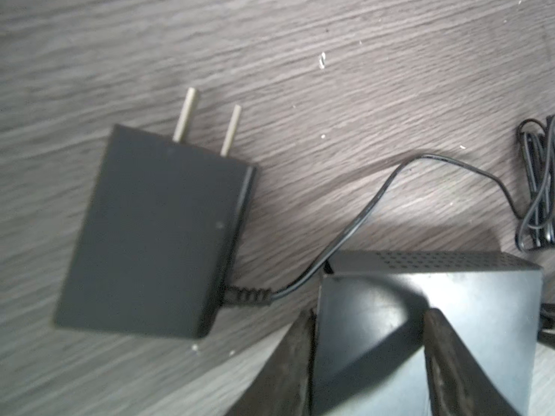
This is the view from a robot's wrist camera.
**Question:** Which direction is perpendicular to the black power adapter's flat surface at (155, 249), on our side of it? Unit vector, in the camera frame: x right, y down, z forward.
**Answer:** x=0.01, y=0.14, z=-0.99

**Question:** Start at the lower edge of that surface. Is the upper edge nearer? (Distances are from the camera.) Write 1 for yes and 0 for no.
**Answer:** 1

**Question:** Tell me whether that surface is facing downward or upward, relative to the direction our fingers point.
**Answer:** Upward

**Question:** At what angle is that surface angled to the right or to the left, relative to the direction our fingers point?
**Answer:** 21° to the right

